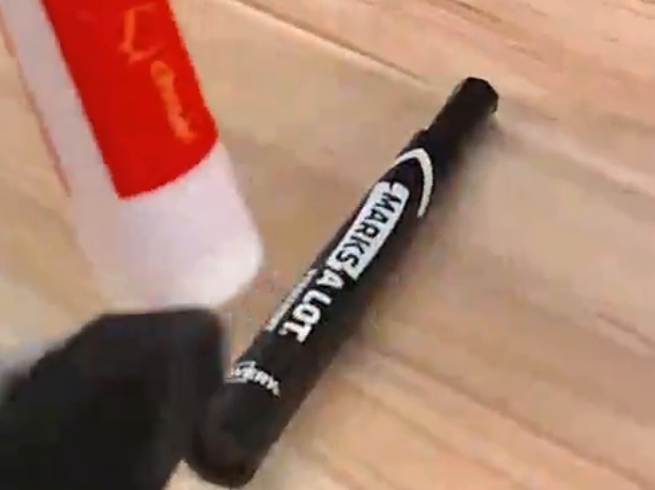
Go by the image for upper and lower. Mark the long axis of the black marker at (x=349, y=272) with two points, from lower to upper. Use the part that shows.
(x=203, y=476) and (x=486, y=82)

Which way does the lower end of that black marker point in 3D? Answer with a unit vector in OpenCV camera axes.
x=-0.43, y=0.58, z=-0.69

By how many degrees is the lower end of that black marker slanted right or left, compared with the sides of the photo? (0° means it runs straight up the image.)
36 degrees left

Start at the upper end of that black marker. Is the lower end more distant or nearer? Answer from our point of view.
nearer

